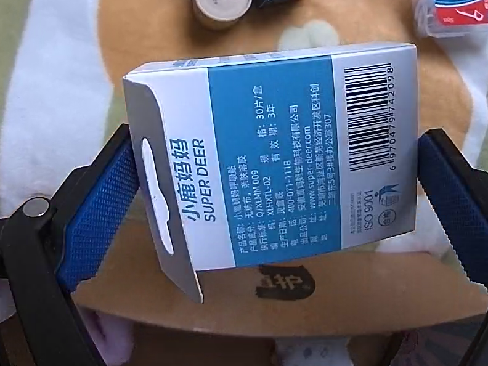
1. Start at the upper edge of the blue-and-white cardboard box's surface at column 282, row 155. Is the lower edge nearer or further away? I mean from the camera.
Further away
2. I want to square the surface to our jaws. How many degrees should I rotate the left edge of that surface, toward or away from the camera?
Turn it 11° away from the camera
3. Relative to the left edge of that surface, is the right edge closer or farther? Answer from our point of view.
Farther
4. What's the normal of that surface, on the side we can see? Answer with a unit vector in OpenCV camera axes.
(0.11, 0.36, -0.93)
